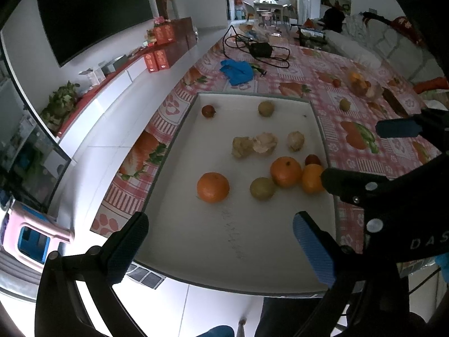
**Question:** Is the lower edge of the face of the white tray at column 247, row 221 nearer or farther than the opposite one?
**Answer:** Nearer.

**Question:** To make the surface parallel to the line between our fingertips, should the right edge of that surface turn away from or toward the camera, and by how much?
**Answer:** Turn it 6° away from the camera.

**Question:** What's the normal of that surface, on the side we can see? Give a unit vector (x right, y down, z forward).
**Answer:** (-0.08, -0.57, -0.82)

